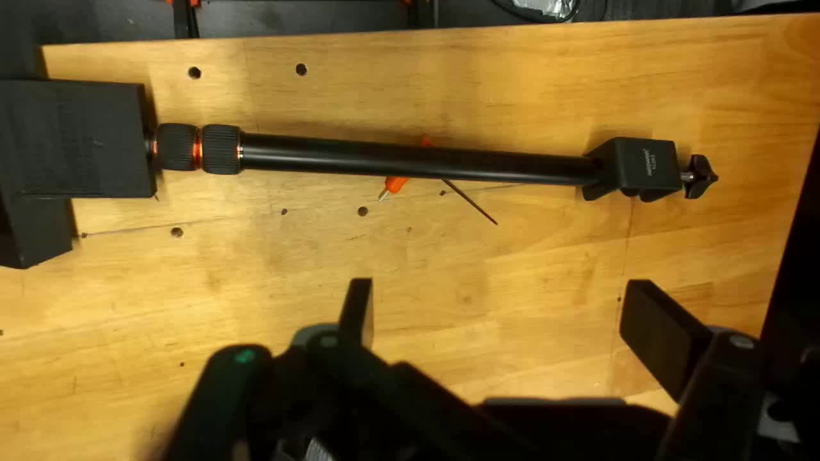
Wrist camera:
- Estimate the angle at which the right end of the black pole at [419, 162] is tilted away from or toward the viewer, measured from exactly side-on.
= 19 degrees away
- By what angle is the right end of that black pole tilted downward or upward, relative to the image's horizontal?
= 4 degrees down
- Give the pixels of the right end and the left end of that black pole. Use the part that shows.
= [599, 174] and [239, 150]
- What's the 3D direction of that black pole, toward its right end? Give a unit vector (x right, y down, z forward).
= x=0.96, y=0.02, z=0.28
